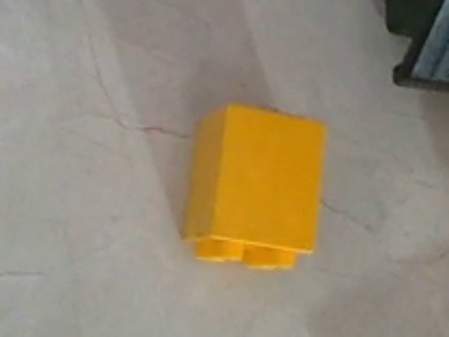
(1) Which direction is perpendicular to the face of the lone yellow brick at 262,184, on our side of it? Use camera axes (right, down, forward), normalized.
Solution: [0.29, -0.11, -0.95]
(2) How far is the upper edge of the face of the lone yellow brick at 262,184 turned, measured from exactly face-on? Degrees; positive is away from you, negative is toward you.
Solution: 6
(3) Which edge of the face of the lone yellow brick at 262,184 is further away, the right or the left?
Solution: The right edge
